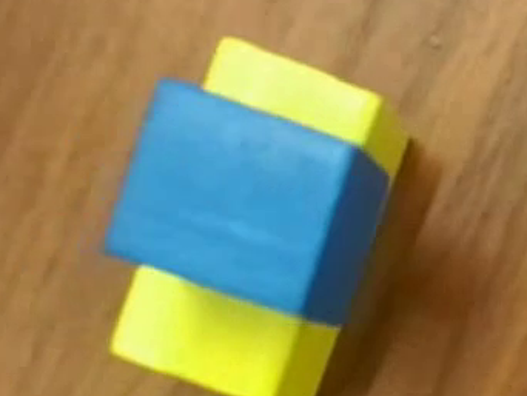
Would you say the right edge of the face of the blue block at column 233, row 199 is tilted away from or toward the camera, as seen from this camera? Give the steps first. Normal (right, down, forward): [-0.26, -0.10, -0.96]
Result: toward the camera
